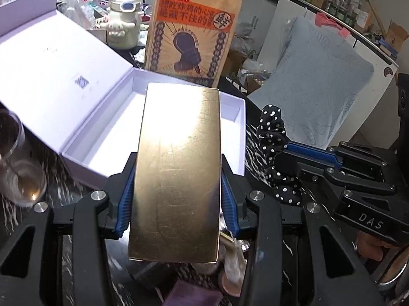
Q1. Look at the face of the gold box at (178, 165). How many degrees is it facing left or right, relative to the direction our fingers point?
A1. right by 4°

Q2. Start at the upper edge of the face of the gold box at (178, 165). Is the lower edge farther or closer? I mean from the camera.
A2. closer

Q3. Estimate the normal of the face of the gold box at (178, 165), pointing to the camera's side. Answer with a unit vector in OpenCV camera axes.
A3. x=0.20, y=-0.21, z=-0.96

